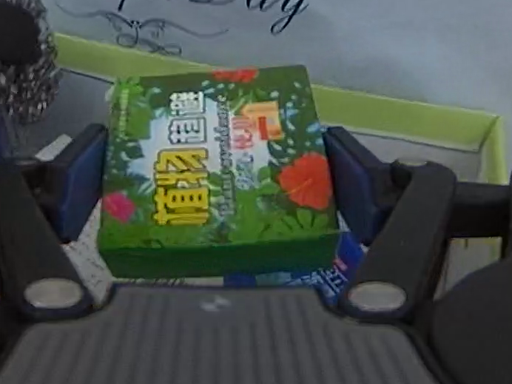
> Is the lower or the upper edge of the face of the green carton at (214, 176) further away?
Upper.
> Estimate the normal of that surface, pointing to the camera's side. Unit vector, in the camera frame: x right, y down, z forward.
(-0.03, -0.52, -0.85)
